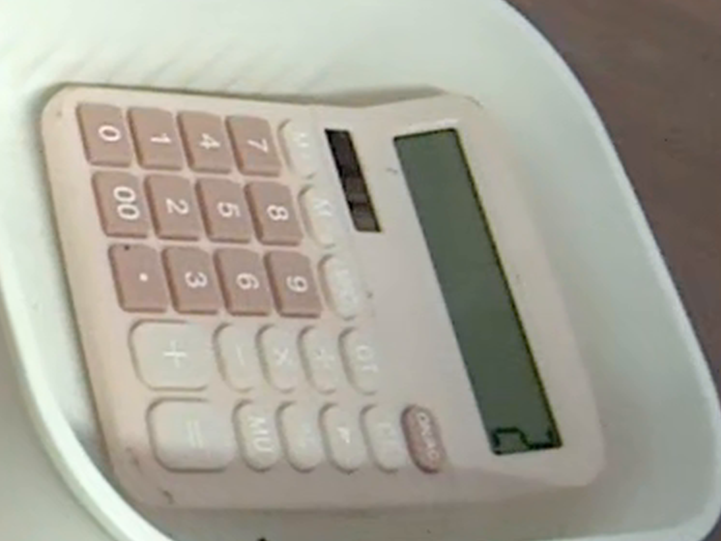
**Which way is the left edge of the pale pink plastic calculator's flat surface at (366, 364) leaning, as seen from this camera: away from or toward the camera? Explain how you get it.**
Normal (right, down, forward): [0.66, -0.36, -0.66]
Result: toward the camera

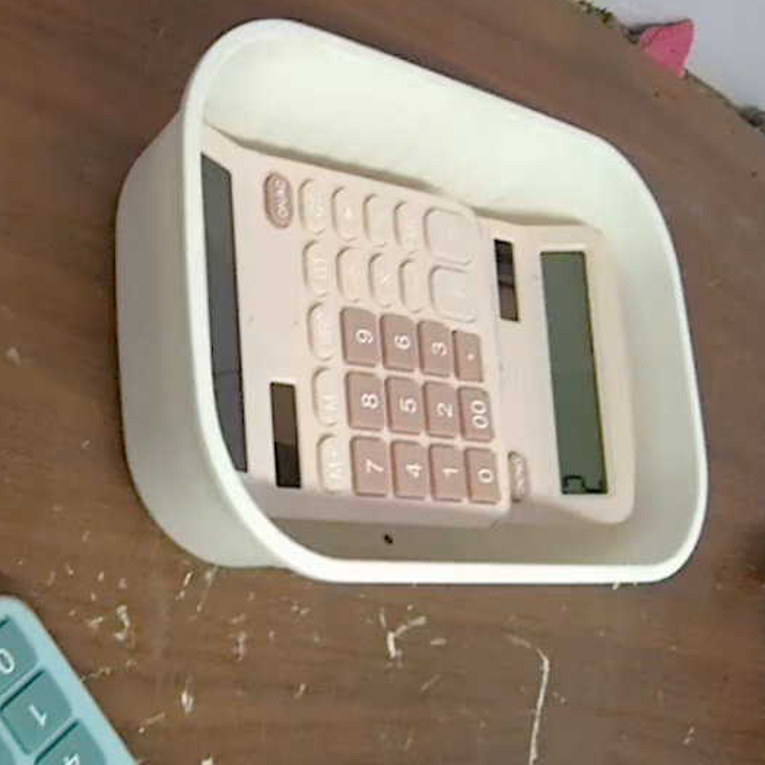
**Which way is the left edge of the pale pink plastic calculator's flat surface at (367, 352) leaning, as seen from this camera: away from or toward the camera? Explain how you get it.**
Normal (right, down, forward): [0.62, -0.26, -0.74]
Result: toward the camera

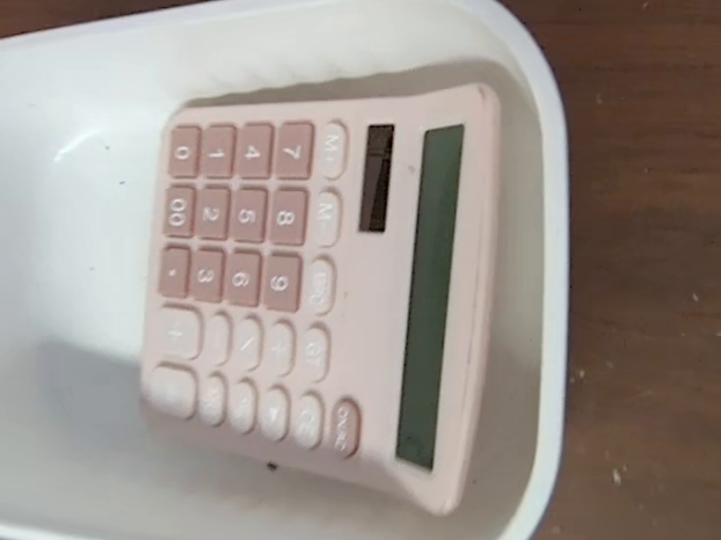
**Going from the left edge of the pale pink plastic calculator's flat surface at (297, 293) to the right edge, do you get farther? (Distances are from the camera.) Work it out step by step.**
Normal (right, down, forward): [-0.47, -0.07, -0.88]
Result: nope

